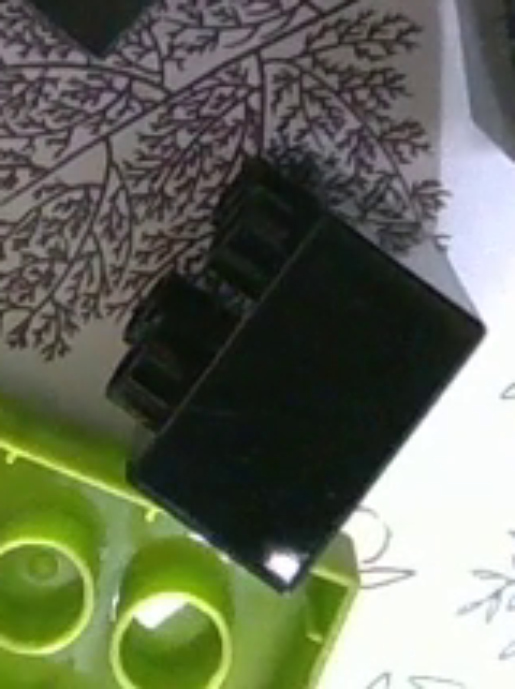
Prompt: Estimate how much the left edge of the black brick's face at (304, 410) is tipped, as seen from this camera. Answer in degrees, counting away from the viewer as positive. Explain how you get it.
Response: Normal (right, down, forward): x=0.01, y=0.27, z=-0.96
Result: -2

